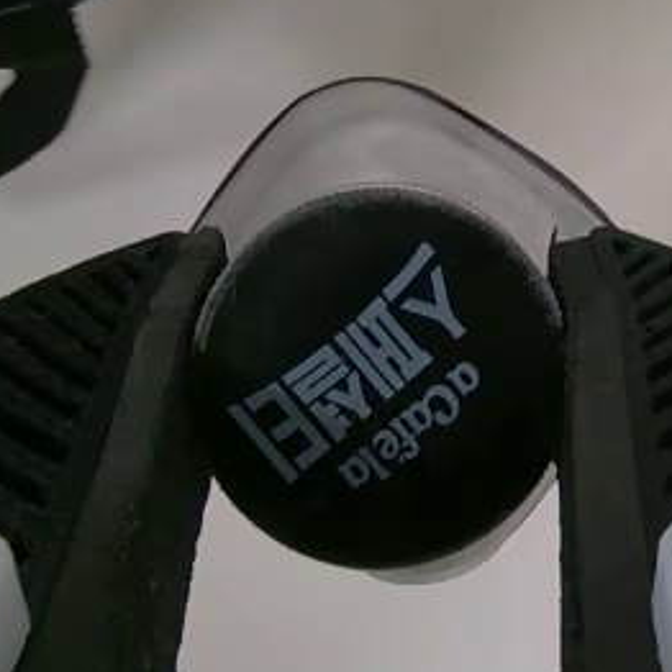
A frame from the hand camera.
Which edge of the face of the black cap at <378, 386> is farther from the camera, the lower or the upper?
the lower edge
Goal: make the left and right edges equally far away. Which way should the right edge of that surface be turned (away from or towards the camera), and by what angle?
turn it away from the camera by 4°
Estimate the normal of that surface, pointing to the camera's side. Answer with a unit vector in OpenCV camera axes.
x=-0.11, y=0.21, z=-0.97
